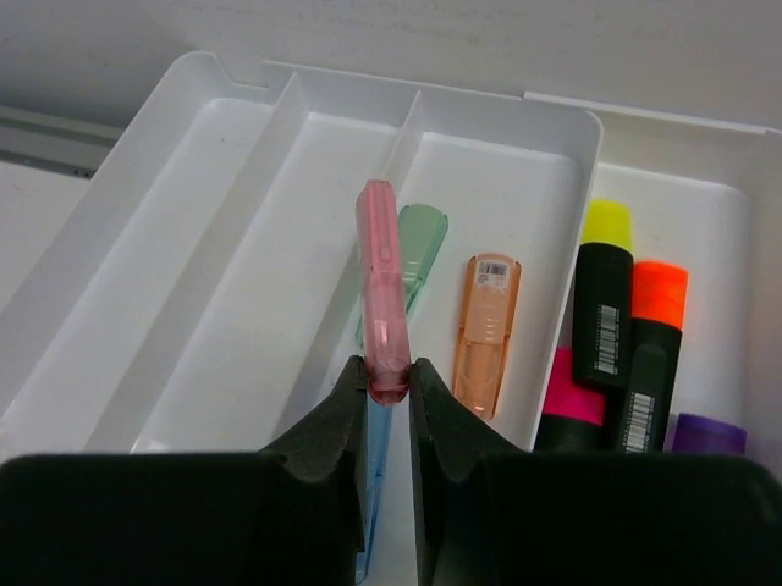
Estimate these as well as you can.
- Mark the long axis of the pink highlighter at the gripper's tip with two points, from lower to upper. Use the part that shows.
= (x=393, y=405) and (x=371, y=181)
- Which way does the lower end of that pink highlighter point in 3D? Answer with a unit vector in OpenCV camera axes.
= [0.09, 0.87, -0.48]
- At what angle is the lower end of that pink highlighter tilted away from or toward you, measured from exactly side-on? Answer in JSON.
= {"direction": "toward", "degrees": 31}
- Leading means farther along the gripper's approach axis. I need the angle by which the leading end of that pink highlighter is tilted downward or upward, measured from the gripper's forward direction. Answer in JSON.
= {"direction": "up", "degrees": 13}
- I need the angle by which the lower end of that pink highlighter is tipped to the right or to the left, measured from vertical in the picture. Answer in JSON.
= {"direction": "right", "degrees": 6}
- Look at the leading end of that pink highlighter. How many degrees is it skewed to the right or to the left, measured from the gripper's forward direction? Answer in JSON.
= {"direction": "left", "degrees": 6}
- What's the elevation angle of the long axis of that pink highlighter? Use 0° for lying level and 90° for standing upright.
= 2 deg
